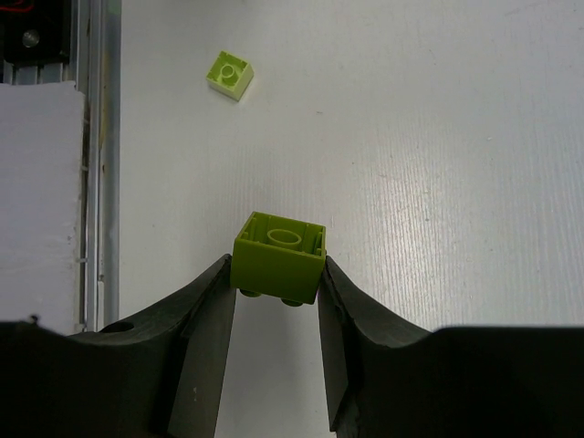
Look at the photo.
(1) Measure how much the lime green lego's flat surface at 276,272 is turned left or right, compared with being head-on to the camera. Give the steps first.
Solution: Normal (right, down, forward): x=-0.12, y=0.38, z=-0.92
Result: Left by 10 degrees.
